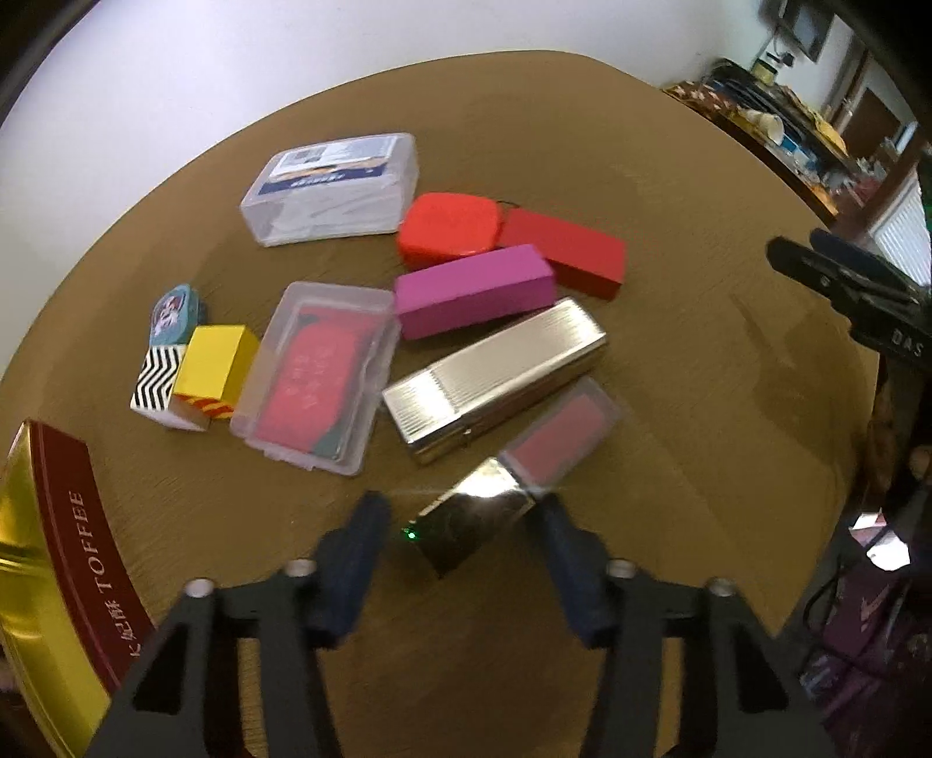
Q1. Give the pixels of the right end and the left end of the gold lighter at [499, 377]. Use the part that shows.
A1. [599, 322] and [399, 433]

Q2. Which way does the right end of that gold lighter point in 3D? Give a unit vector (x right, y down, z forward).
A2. x=0.86, y=-0.47, z=0.20

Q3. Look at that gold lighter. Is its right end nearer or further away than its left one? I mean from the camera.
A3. Further away.

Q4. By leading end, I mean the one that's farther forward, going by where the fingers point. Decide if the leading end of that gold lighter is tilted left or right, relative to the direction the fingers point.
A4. Right.

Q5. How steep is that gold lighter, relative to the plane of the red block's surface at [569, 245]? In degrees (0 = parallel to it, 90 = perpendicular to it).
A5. 0 deg.

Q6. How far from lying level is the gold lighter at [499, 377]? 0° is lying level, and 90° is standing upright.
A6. 1 deg.

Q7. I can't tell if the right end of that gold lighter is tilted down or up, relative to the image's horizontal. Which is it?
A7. Up.

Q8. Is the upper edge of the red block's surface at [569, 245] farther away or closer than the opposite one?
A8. Farther away.

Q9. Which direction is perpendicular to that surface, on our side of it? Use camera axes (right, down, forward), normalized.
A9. x=0.01, y=-0.39, z=-0.92

